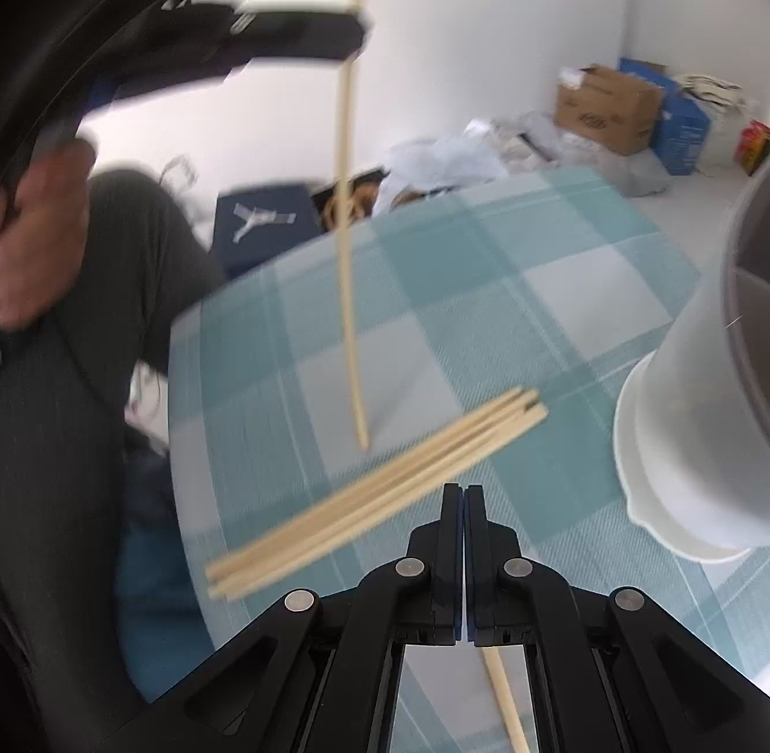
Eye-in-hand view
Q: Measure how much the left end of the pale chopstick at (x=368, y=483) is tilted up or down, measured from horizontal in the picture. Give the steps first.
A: Ends: left (x=206, y=576); right (x=531, y=384)
Result: 31° down
